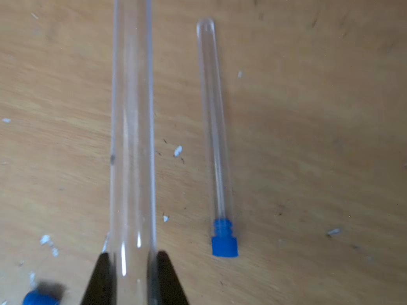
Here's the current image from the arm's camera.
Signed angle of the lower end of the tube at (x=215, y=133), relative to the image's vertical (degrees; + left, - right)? -5
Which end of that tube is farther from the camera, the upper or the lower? upper
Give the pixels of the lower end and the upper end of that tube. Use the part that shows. (x=225, y=257) and (x=205, y=18)
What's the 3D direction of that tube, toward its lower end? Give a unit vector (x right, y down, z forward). x=0.06, y=0.99, z=-0.16
